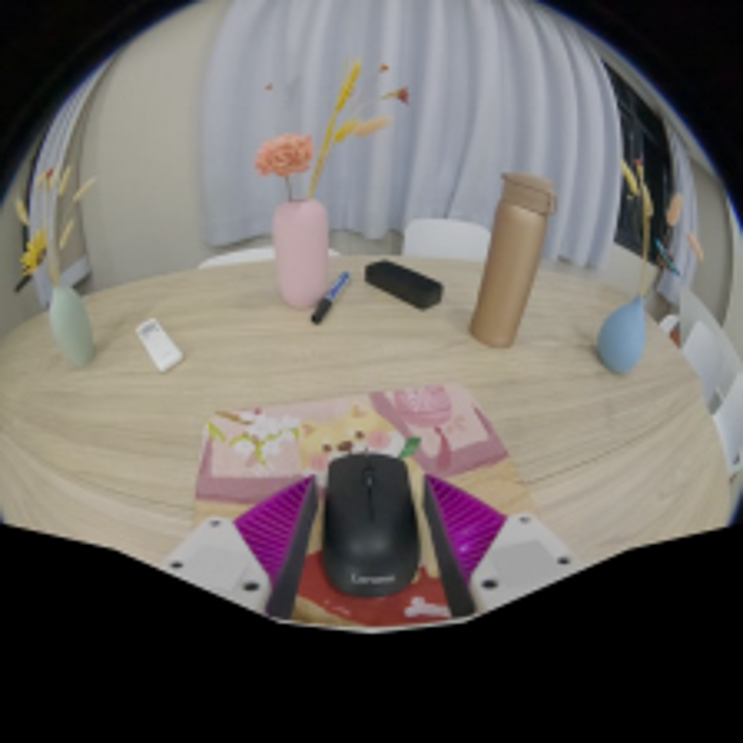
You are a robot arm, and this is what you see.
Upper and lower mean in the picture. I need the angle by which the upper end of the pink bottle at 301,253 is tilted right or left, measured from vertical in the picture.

4 deg left

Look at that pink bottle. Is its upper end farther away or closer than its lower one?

Closer

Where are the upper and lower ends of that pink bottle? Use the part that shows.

298,200 and 305,307

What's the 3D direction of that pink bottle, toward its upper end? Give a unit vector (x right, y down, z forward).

[0.04, -0.75, -0.66]

